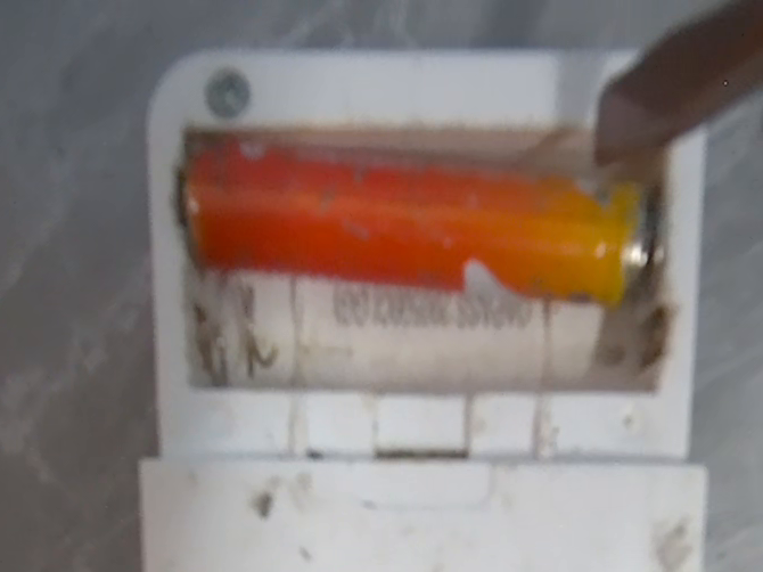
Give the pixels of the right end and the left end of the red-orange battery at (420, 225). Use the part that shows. (654, 253) and (180, 196)
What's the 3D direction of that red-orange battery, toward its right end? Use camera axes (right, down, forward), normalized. x=0.99, y=0.09, z=-0.11
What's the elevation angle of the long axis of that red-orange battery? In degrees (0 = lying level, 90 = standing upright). 6 degrees
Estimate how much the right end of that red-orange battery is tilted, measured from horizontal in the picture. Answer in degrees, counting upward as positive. -7
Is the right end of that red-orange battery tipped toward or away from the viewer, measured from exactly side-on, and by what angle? 4 degrees toward
